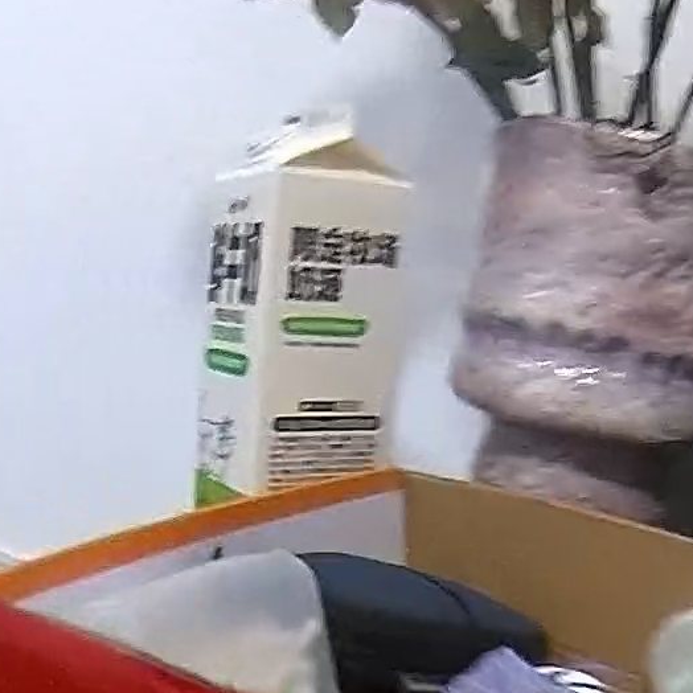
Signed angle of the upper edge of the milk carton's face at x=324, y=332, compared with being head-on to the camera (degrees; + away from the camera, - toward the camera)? -6
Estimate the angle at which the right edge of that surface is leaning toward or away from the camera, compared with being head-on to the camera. Away from the camera by 26°
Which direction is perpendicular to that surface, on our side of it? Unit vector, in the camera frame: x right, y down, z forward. x=0.46, y=0.10, z=-0.88
